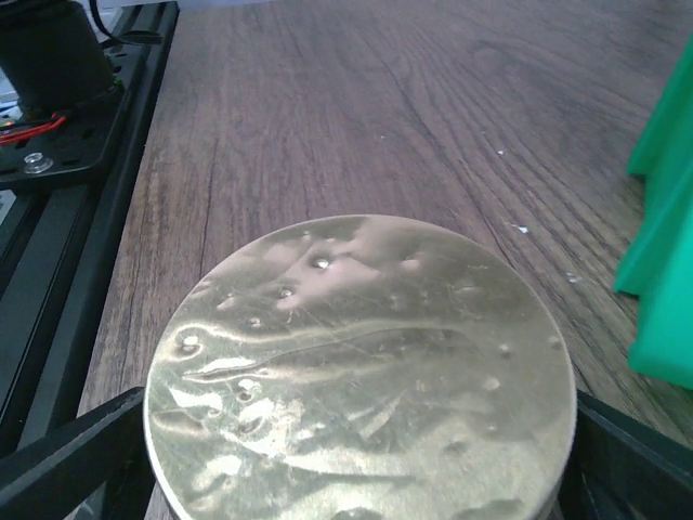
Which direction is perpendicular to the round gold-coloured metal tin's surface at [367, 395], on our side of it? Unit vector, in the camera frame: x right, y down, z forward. (-0.05, -0.67, -0.74)
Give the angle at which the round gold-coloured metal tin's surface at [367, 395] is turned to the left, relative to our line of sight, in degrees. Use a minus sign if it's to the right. 1
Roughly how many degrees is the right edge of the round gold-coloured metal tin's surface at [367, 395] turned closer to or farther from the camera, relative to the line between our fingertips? 3 deg closer.
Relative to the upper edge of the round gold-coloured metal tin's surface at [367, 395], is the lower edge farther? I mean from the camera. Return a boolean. False
